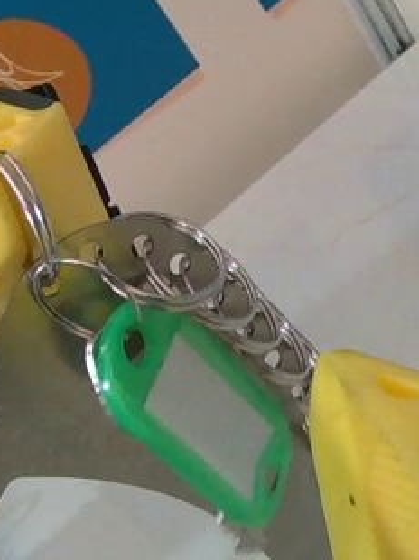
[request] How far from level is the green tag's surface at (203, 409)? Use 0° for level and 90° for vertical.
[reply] 68 degrees
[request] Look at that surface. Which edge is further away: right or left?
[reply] the right edge
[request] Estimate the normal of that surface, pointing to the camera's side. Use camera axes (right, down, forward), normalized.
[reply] [0.47, -0.24, -0.85]
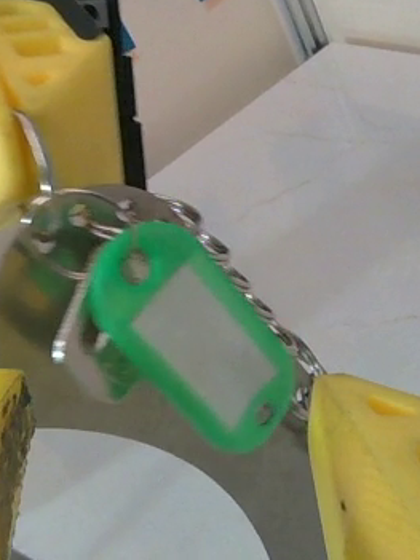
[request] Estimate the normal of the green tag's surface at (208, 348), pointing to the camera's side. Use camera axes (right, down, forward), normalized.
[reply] [0.39, 0.00, -0.92]
